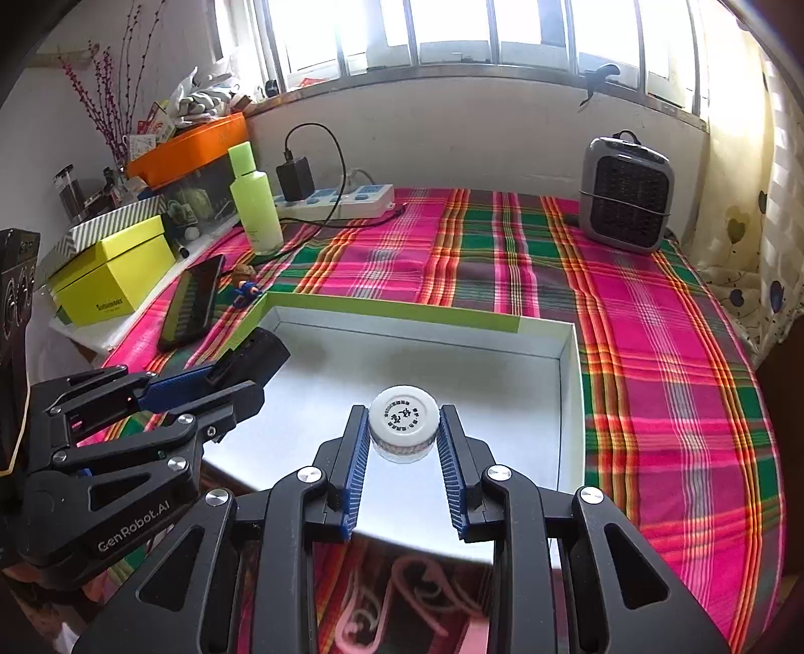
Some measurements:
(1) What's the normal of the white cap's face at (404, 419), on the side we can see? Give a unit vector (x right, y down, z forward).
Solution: x=-0.03, y=-0.63, z=-0.77
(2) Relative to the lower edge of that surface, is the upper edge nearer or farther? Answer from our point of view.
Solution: farther
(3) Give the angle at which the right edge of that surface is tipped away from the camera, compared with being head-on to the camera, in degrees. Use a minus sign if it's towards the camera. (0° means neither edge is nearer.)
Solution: -2
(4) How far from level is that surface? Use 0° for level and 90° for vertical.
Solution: 8°
